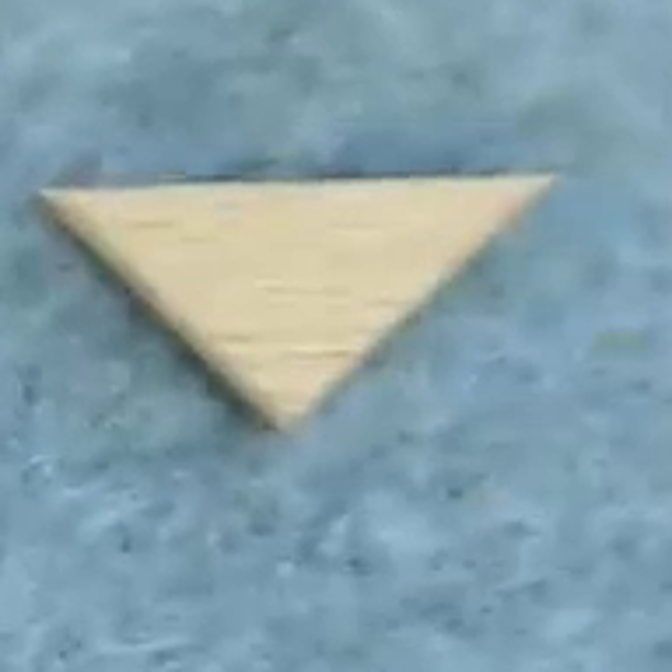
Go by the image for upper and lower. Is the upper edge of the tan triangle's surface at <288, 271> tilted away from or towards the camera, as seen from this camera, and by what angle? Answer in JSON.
{"direction": "away", "degrees": 4}

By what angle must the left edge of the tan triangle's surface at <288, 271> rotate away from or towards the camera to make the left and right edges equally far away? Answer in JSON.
{"turn": "away", "degrees": 15}

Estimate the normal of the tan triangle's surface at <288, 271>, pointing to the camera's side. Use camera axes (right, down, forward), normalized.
[0.29, -0.03, -0.96]

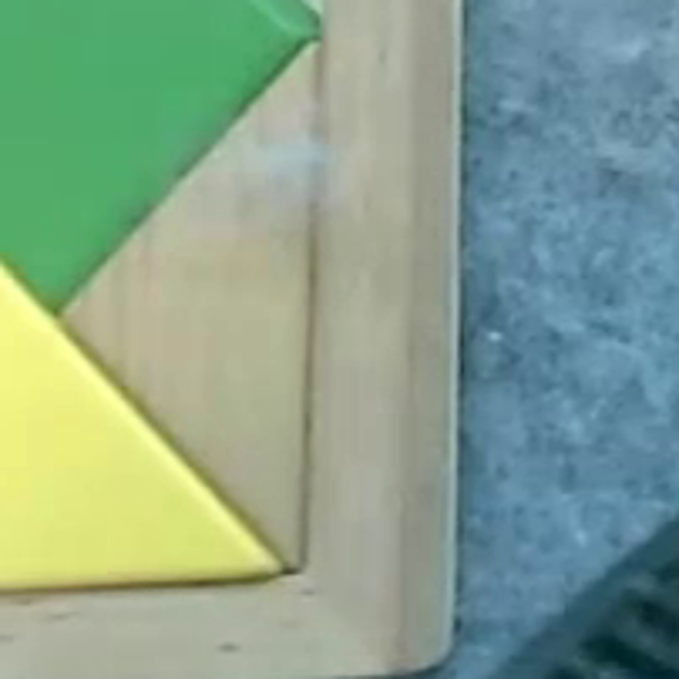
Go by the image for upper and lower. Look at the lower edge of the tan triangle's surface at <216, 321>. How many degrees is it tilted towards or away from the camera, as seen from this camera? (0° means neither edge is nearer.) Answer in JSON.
{"direction": "towards", "degrees": 5}

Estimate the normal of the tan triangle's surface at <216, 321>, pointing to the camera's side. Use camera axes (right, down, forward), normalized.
[-0.52, -0.05, -0.85]

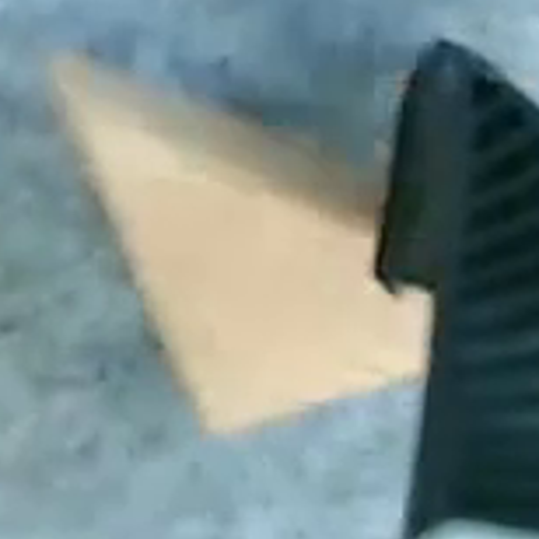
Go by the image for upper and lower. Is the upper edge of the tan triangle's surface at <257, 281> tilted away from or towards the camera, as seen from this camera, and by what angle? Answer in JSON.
{"direction": "towards", "degrees": 38}

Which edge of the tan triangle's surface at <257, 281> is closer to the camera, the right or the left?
Left

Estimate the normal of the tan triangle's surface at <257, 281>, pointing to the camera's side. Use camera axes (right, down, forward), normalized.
[0.13, 0.60, -0.79]

